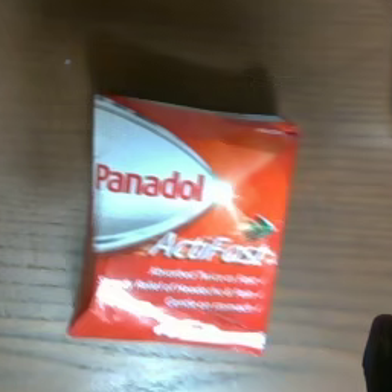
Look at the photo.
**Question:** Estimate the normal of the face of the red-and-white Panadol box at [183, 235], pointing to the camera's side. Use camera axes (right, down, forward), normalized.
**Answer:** (0.16, 0.14, -0.98)

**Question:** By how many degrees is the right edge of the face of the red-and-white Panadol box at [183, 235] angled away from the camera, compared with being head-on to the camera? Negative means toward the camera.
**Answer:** 8

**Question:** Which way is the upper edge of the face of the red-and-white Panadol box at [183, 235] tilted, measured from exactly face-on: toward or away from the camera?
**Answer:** Toward

